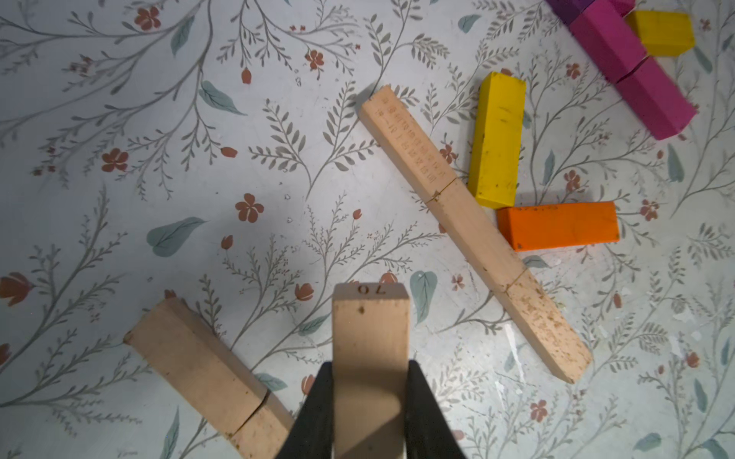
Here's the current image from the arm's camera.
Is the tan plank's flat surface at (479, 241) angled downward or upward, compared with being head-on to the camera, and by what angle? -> up by 5°
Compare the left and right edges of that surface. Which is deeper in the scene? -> right
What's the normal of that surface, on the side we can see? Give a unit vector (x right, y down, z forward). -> [0.17, -0.11, -0.98]
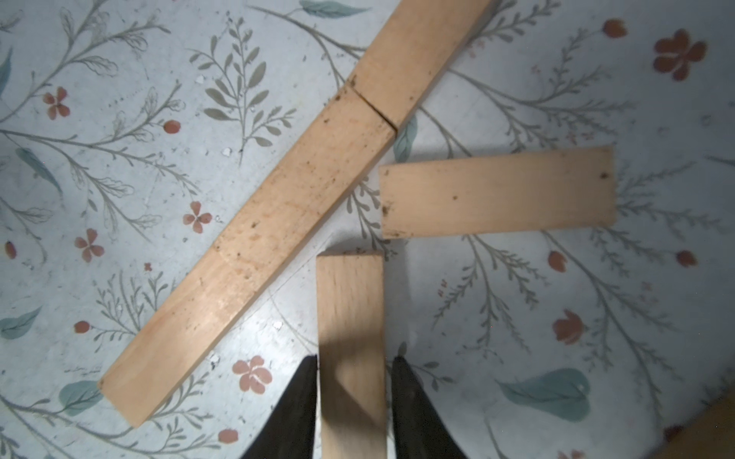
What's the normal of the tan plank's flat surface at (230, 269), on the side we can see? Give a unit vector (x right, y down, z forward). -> [-0.04, 0.07, -1.00]
